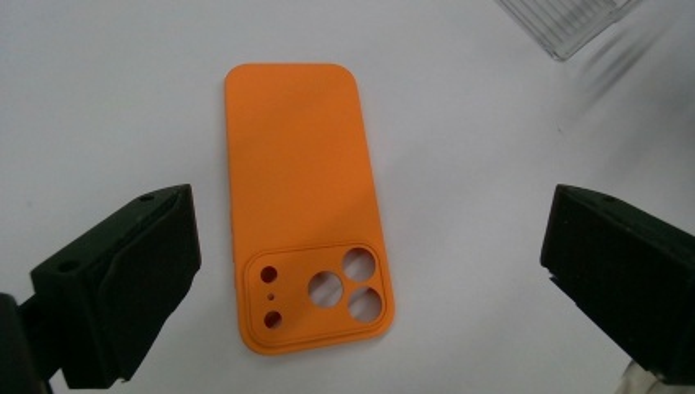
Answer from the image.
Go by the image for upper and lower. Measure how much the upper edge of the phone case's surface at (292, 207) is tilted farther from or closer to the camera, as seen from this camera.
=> farther from the camera by 16°
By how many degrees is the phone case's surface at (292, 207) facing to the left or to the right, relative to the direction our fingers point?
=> to the right by 15°
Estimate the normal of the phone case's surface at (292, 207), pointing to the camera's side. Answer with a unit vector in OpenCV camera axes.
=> x=0.21, y=-0.30, z=-0.93
